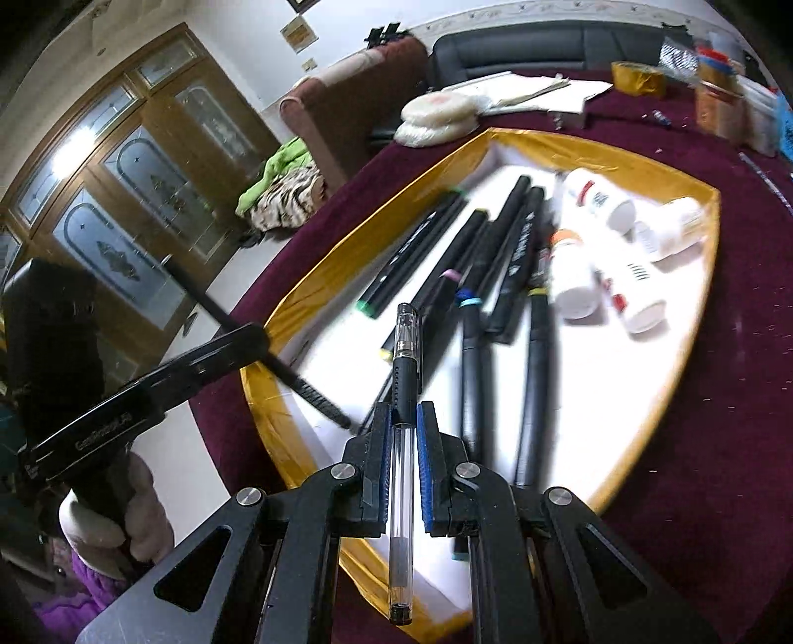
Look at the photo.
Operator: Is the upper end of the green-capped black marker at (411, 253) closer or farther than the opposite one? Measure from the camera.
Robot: farther
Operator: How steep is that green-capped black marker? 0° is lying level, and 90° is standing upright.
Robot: 0 degrees
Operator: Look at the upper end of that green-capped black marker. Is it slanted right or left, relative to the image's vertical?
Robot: right
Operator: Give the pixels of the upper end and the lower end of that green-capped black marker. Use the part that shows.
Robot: (461, 193) and (363, 314)
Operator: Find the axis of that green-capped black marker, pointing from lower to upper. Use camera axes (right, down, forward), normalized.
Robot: x=0.57, y=-0.78, z=0.26
